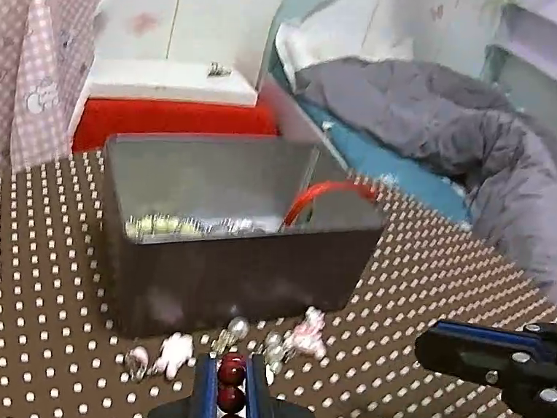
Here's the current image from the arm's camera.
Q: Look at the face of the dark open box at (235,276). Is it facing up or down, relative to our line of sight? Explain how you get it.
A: Normal (right, down, forward): [0.39, 0.58, -0.71]
Result: down
